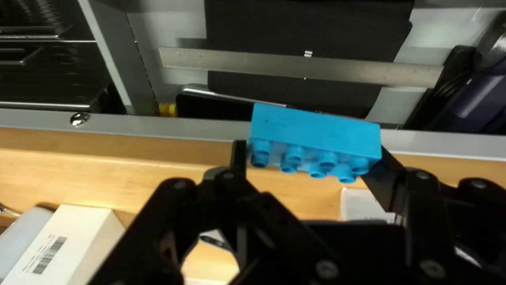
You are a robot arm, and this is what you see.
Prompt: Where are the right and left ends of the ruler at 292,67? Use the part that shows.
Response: 440,79 and 159,56

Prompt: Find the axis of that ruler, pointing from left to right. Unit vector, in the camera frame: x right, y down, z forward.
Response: x=0.97, y=0.13, z=-0.19

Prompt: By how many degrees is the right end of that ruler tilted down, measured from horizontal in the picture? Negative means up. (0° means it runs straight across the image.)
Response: 5

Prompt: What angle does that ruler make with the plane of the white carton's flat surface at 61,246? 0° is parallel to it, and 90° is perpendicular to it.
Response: 2 degrees.

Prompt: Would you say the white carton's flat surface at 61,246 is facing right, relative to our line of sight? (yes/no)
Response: No.

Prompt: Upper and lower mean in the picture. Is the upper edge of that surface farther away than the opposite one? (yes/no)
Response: Yes.

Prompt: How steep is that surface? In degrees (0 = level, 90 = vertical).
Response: 87 degrees.

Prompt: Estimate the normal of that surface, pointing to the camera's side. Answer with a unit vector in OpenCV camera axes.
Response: x=-0.07, y=-0.73, z=-0.68

